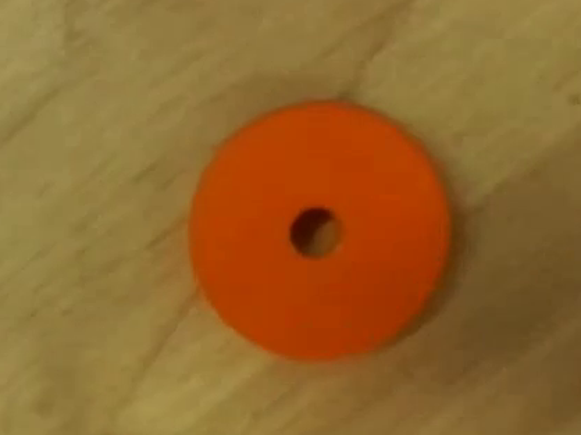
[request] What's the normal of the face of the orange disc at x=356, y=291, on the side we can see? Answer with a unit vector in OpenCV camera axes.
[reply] x=0.03, y=0.03, z=-1.00
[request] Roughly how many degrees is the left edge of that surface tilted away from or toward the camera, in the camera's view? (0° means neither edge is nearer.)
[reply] Toward the camera by 5°.
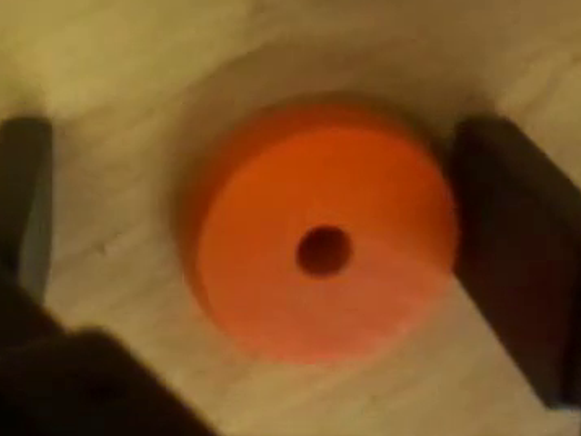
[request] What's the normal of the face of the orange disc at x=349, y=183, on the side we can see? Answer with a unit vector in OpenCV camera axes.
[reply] x=0.23, y=0.38, z=-0.90
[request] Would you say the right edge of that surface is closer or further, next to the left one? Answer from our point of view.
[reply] Further.
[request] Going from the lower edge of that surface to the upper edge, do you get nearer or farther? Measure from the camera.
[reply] Nearer.
